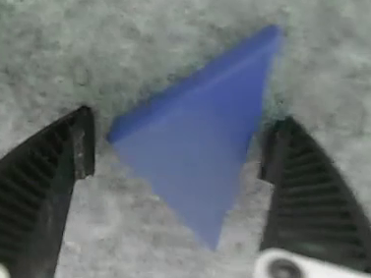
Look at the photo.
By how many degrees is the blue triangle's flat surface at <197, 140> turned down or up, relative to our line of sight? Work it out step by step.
Normal (right, down, forward): x=0.11, y=0.60, z=-0.79
Result: Down by 37°.
